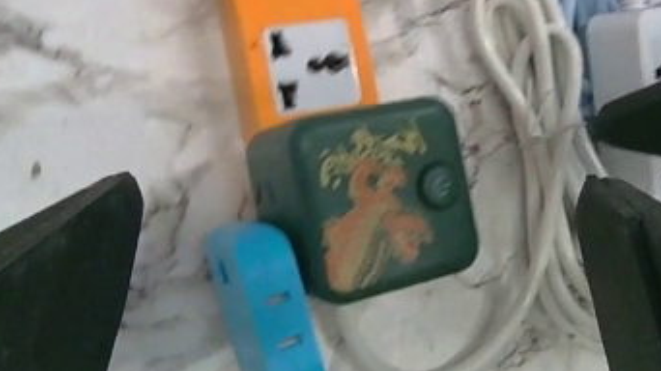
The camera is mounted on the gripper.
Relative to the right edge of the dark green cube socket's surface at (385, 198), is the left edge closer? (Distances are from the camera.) yes
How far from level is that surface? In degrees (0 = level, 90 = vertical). 5 degrees
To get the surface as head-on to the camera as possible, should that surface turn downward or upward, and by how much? turn it 2 degrees downward
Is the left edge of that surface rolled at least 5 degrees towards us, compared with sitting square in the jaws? yes
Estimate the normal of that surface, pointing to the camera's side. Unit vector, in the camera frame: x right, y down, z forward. (0.34, -0.04, -0.94)
